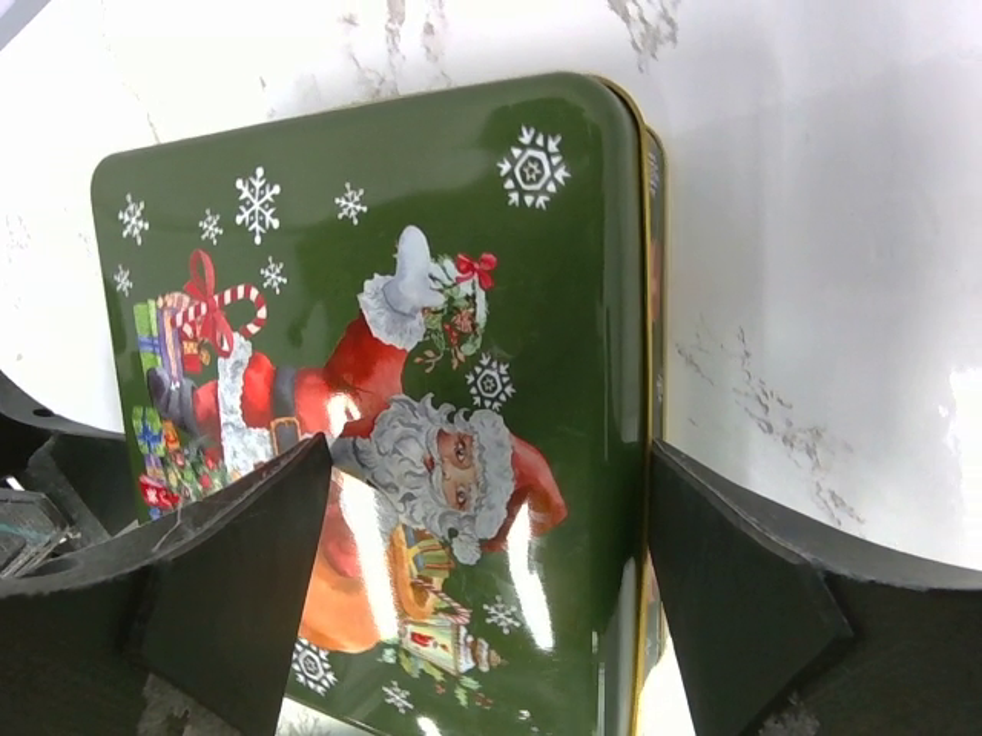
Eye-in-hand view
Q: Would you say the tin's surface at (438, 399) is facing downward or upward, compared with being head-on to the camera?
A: downward
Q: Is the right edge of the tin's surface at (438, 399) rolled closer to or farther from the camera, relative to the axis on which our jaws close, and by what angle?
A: 27 degrees closer to the camera
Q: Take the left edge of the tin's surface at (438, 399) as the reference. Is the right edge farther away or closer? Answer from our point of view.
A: closer
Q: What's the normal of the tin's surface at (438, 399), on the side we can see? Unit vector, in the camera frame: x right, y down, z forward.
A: x=-0.44, y=0.17, z=-0.88
